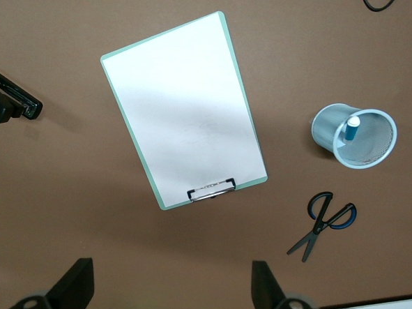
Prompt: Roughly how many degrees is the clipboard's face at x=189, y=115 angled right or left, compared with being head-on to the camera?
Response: 4° left

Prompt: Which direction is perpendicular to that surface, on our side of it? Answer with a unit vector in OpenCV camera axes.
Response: x=-0.01, y=0.26, z=-0.97

